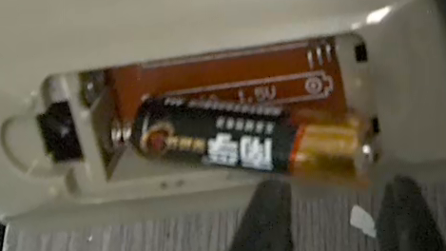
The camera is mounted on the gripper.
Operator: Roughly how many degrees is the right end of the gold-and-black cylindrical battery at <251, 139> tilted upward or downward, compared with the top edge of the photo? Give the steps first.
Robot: Ends: right <374, 155>; left <123, 123>
Result: Down by 7°
